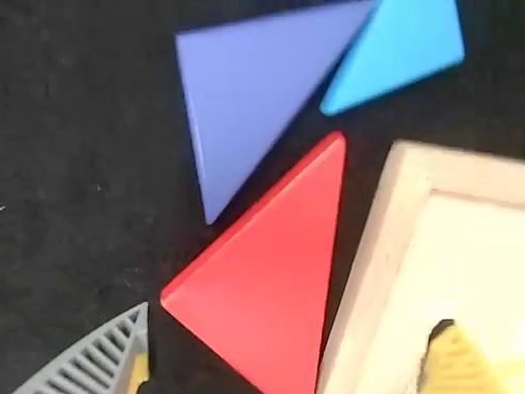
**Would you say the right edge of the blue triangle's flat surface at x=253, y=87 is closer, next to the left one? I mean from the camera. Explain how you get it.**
Normal (right, down, forward): (0.19, 0.28, -0.94)
Result: no

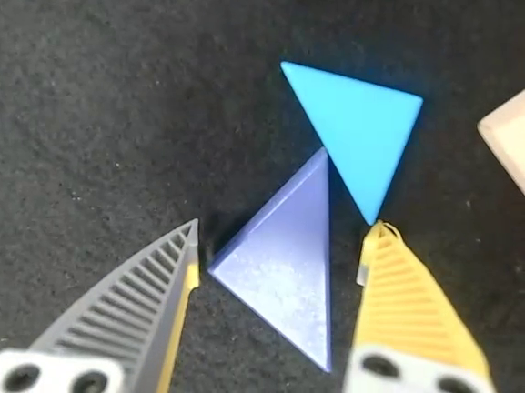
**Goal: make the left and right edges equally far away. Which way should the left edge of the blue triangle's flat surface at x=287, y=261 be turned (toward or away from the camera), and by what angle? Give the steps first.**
Normal (right, down, forward): (-0.06, 0.29, -0.96)
Result: 0°

